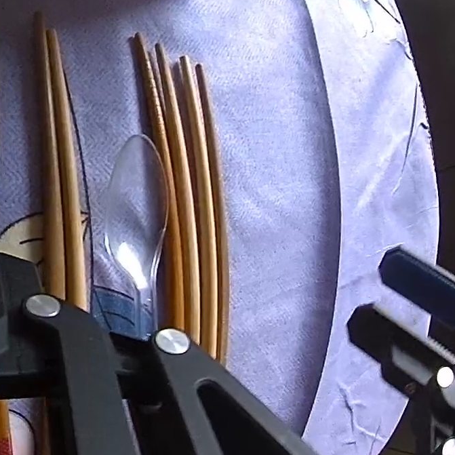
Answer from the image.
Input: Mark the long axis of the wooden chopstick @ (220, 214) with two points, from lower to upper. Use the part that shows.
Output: (221, 364) and (198, 64)
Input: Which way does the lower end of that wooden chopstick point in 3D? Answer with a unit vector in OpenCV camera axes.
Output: x=0.11, y=0.99, z=0.06
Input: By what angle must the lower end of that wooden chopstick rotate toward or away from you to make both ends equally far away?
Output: turn it 2° toward me
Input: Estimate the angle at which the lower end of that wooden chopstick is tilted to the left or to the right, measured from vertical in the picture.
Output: 4° to the right
